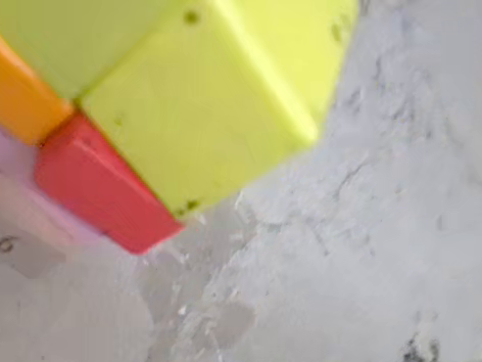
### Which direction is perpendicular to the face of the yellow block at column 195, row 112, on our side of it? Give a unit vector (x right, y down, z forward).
x=-0.18, y=0.68, z=-0.72

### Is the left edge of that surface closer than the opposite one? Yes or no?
no

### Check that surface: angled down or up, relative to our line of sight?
down

